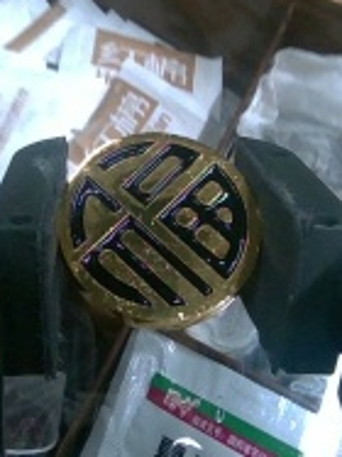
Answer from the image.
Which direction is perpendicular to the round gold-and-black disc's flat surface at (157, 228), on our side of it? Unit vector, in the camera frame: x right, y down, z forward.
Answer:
x=0.02, y=-0.34, z=-0.94
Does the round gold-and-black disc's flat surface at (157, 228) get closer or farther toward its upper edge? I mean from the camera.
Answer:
Farther
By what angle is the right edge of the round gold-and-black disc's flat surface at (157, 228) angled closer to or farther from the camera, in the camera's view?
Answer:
0°
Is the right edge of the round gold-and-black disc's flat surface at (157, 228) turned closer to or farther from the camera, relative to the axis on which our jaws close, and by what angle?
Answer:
6° closer to the camera
